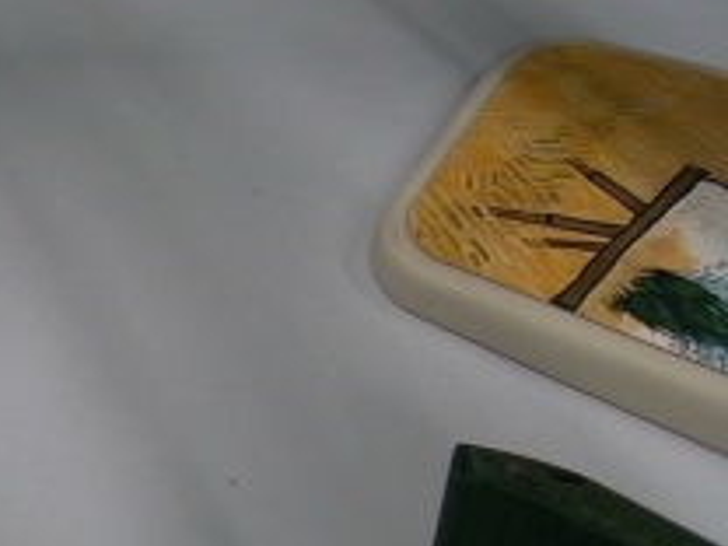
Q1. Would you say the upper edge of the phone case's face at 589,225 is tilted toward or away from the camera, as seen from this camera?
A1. Away from the camera.

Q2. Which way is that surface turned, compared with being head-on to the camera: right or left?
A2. Right.

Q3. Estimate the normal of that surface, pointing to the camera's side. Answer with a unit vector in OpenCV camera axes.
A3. (0.21, -0.63, -0.75)

